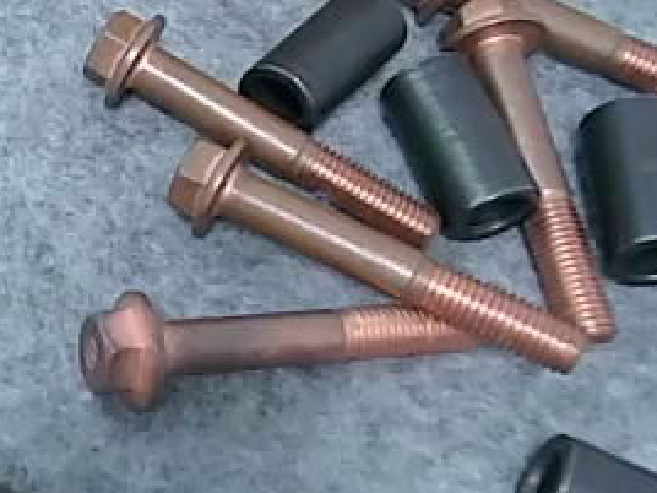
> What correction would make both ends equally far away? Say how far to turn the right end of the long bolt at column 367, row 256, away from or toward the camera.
turn it 2 deg toward the camera
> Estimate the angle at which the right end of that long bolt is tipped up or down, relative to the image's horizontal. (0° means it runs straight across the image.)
25 deg down
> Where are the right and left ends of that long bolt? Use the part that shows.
column 580, row 357 and column 179, row 167
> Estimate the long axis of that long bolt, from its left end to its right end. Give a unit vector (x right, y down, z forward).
x=0.89, y=0.45, z=-0.01
